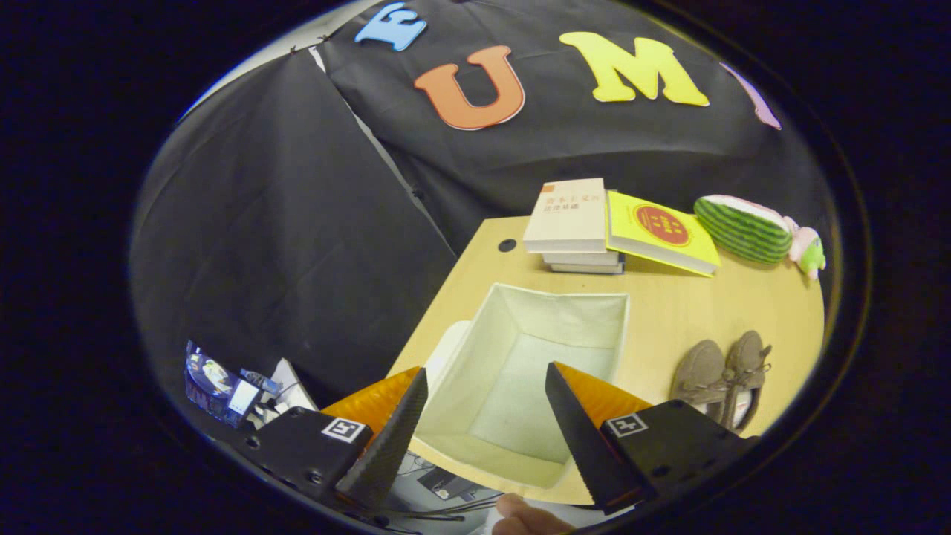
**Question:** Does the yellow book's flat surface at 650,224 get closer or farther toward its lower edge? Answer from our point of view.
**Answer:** Closer

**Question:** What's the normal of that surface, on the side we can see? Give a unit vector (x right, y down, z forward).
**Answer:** (-0.11, -0.63, -0.77)

